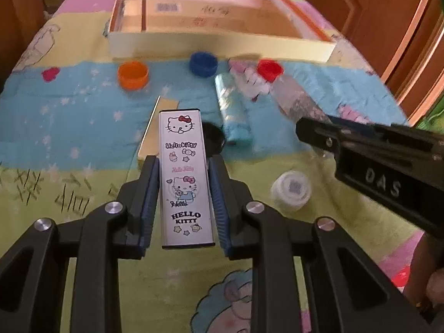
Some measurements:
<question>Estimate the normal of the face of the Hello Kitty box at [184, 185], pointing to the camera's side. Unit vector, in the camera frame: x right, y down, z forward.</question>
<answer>x=0.12, y=-0.32, z=-0.94</answer>
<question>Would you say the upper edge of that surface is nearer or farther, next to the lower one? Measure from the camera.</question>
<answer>farther</answer>
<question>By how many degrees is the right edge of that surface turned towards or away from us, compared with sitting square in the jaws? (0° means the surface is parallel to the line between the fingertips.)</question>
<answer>2 degrees towards</answer>
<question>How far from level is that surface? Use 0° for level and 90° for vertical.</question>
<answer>11 degrees</answer>
